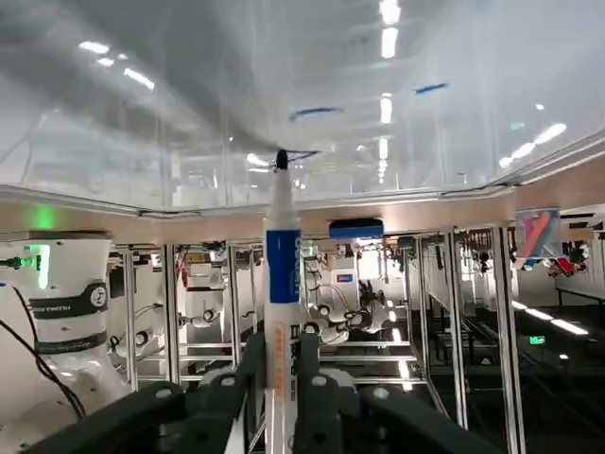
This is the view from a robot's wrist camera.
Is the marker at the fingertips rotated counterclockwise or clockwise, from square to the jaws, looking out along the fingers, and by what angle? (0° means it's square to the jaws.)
1 deg CW
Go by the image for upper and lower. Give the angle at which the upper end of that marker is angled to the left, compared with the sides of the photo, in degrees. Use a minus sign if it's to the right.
-1
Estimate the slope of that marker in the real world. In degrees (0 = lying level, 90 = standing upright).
84 deg
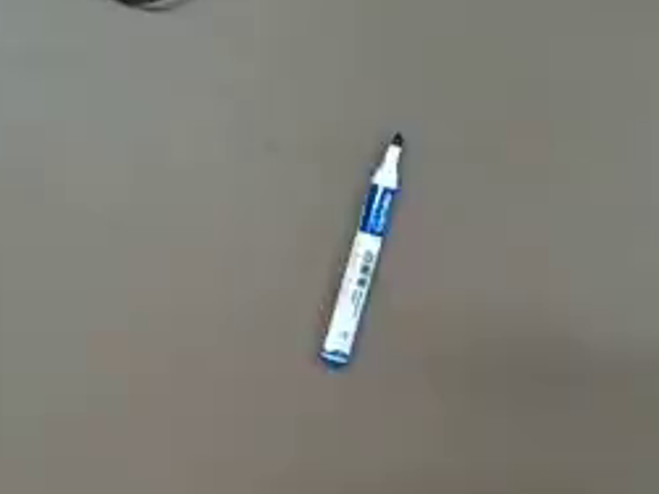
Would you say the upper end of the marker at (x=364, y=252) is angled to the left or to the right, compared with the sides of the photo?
right
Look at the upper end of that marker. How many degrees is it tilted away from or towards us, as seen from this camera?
1 deg away
